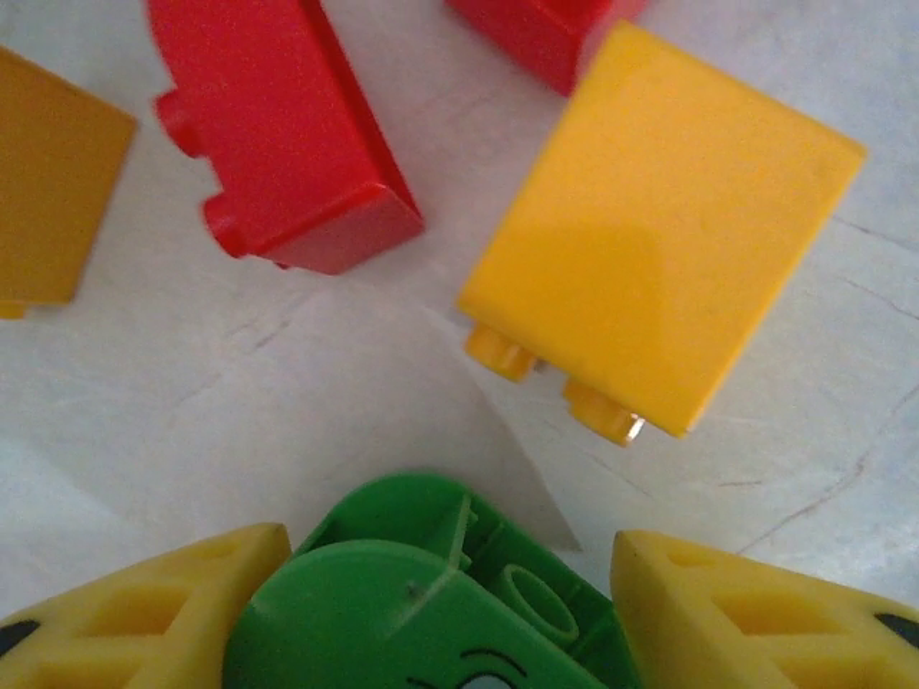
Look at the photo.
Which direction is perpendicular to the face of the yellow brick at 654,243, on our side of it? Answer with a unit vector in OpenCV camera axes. [-0.12, 0.06, -0.99]
